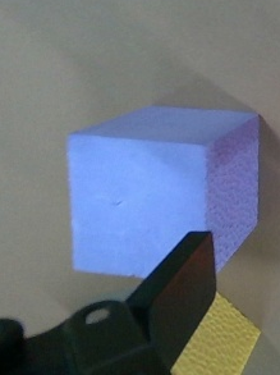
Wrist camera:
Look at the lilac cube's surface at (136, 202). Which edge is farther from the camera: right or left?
Left
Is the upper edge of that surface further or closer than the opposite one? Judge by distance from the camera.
Closer
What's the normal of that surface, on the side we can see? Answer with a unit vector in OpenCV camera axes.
[-0.51, 0.34, -0.79]
